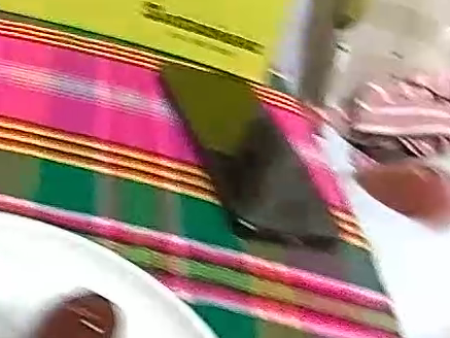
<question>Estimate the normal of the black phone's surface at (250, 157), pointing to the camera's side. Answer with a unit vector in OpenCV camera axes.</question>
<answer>(0.38, -0.79, -0.48)</answer>
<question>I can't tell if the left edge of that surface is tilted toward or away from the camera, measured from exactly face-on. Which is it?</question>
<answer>toward the camera</answer>
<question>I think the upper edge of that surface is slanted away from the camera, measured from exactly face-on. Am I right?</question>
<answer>yes</answer>
